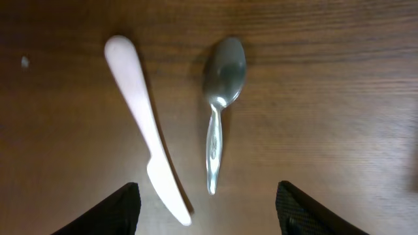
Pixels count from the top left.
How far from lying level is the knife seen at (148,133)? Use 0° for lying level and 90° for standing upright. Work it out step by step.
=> Ends: upper (116,35); lower (180,229)
Axis, lower to upper (right, down, forward): [-0.18, -0.90, -0.39]
Up: [-0.15, 0.41, -0.90]
Result: 1°.
